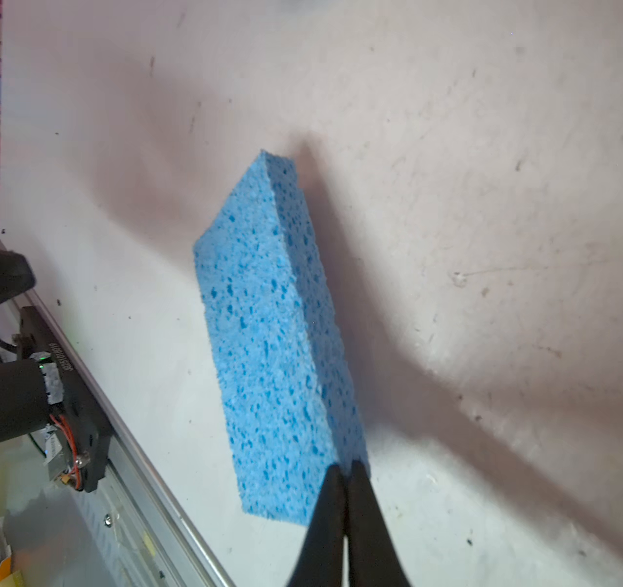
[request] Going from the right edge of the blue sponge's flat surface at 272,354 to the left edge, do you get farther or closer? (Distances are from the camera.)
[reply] Farther
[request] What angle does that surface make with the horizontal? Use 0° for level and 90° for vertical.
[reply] 10 degrees
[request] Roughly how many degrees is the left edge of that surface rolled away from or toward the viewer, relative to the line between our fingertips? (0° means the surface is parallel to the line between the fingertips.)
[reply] 44 degrees away
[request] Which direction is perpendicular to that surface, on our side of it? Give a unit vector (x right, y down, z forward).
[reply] x=-0.75, y=0.03, z=-0.66
